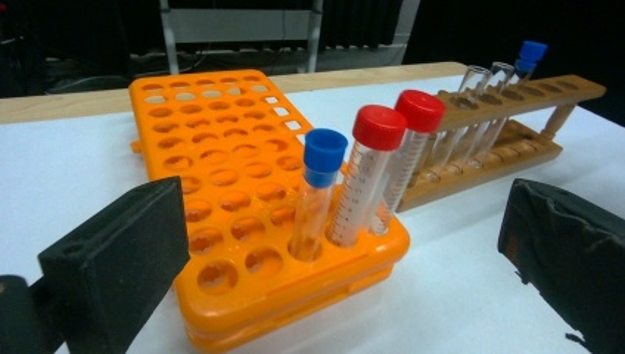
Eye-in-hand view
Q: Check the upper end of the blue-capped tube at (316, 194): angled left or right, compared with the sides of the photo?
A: right
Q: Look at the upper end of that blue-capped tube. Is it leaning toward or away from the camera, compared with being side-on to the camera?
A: toward
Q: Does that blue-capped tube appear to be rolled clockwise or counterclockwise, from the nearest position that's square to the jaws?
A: clockwise
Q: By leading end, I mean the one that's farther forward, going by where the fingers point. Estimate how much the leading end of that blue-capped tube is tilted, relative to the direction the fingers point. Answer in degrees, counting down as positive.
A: 66
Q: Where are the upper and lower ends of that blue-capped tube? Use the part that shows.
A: (328, 129) and (303, 260)
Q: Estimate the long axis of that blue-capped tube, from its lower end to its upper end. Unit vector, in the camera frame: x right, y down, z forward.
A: (0.13, -0.75, -0.65)
